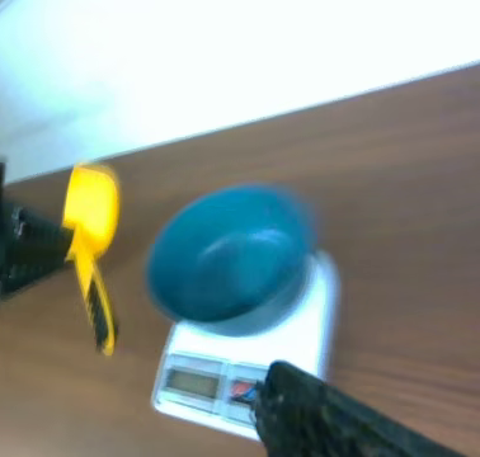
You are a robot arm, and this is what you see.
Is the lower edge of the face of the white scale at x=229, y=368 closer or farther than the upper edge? Closer
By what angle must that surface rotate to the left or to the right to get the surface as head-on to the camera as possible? Turn it 25 degrees to the right
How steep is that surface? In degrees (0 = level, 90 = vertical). 6 degrees
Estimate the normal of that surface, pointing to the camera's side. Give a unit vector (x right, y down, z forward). [-0.41, -0.52, -0.76]
